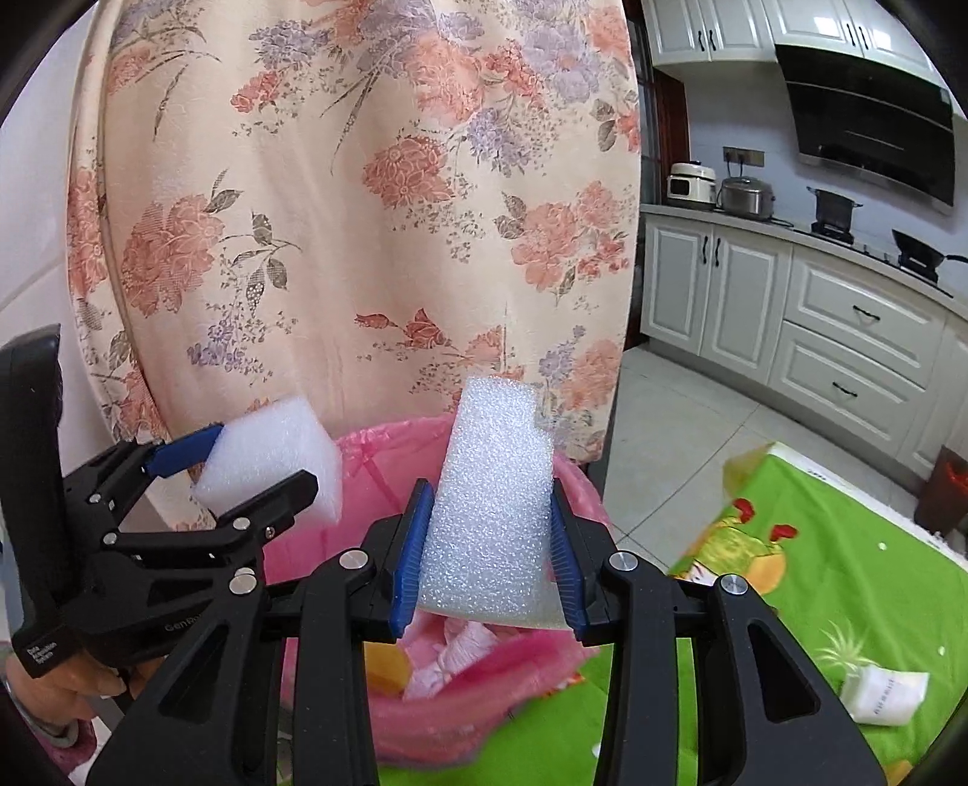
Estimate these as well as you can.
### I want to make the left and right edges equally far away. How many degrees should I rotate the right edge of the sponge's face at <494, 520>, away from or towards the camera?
turn it 6 degrees towards the camera

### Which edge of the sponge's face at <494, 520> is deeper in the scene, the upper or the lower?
the upper edge

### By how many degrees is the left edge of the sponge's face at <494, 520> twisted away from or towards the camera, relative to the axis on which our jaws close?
5 degrees towards the camera

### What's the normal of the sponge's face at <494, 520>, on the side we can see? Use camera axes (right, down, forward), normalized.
[0.08, -0.59, -0.80]

